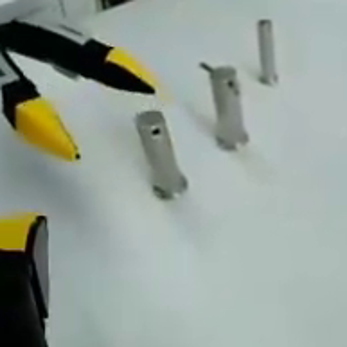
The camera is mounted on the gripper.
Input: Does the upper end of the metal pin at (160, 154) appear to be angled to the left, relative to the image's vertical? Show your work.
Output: Ends: upper (147, 111); lower (173, 197)
Result: Yes.
